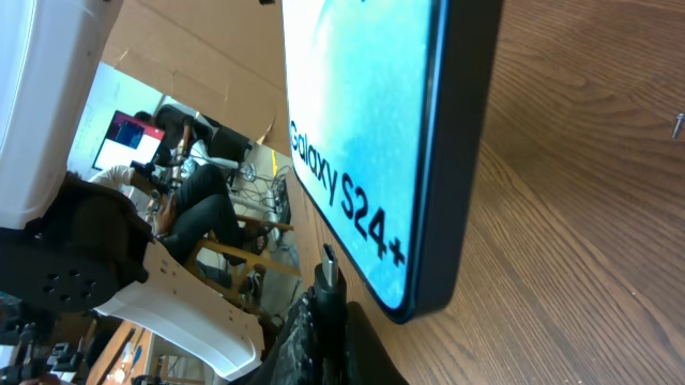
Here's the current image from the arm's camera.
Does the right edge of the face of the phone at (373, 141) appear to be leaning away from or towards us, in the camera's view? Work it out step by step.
Normal (right, down, forward): x=-0.93, y=0.14, z=-0.33
Result: Towards
